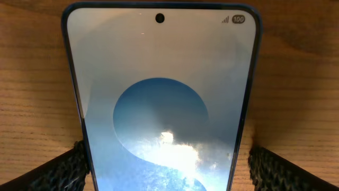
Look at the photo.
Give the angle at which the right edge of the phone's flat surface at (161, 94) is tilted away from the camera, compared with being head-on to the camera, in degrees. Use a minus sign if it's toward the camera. -4
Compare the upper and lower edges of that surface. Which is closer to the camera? upper
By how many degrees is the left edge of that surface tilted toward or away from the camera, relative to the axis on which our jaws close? 0°
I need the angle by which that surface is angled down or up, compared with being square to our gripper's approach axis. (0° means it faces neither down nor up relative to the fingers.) 7° up
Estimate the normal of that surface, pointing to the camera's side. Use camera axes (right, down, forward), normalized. (-0.02, 0.33, -0.94)
